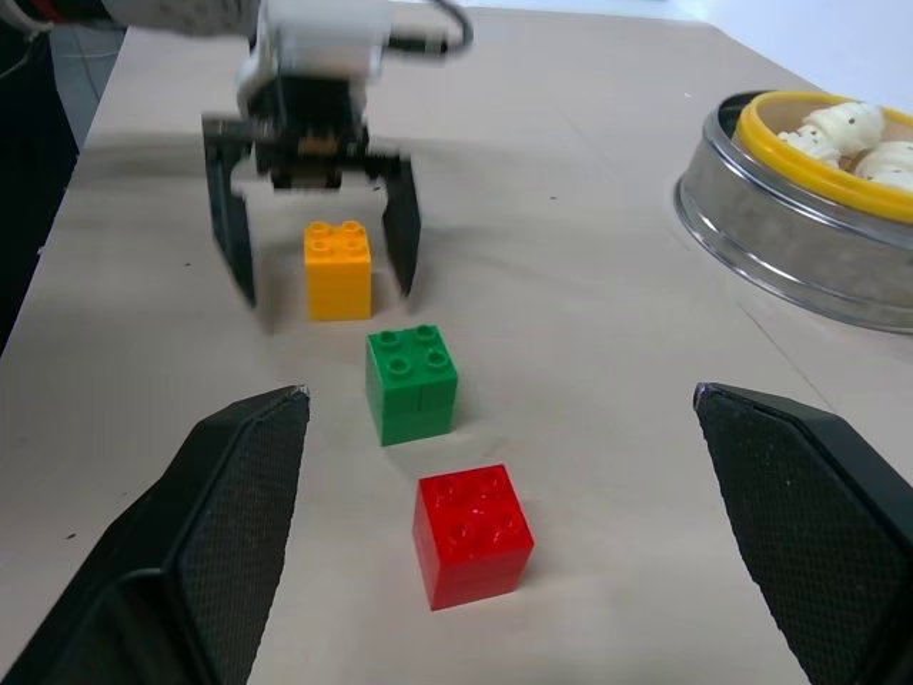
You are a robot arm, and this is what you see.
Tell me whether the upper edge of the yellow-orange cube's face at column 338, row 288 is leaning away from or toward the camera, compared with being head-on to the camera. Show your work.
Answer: Normal (right, down, forward): [0.23, 0.67, -0.71]
Result: toward the camera
